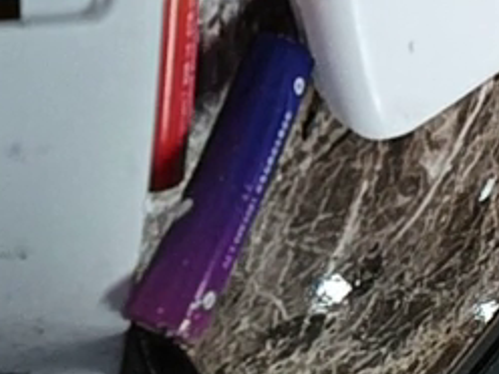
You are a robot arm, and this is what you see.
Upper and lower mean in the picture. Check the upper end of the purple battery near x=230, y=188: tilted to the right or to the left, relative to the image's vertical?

To the right.

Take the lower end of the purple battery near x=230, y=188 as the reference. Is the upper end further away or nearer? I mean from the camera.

Further away.

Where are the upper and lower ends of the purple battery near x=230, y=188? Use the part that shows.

x=287, y=39 and x=162, y=334

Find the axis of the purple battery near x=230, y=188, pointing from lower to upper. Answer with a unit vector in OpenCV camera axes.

[0.35, -0.89, 0.29]

